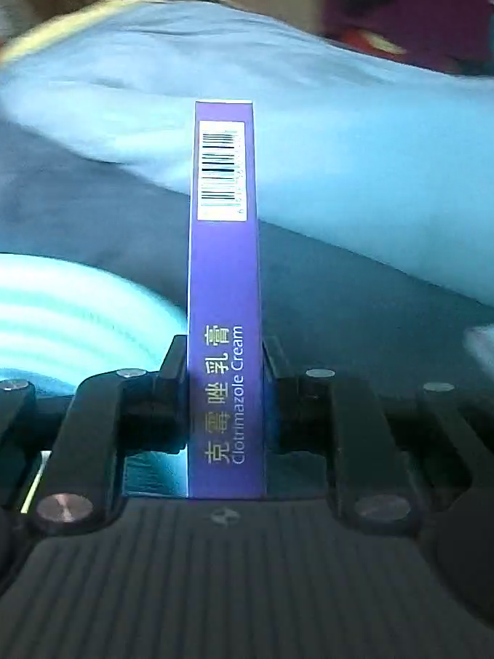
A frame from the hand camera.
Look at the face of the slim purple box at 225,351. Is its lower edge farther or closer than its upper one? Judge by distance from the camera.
closer
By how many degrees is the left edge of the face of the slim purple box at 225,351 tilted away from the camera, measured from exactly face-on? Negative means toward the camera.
-1
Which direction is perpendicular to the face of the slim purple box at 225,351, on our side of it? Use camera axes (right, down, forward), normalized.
[0.05, -0.32, -0.95]
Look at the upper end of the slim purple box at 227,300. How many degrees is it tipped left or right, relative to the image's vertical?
0°
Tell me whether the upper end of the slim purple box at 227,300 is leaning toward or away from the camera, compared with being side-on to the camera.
away
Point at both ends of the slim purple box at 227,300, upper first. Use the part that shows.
228,101 and 225,498
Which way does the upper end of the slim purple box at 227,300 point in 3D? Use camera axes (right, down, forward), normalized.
[-0.01, -0.95, 0.30]
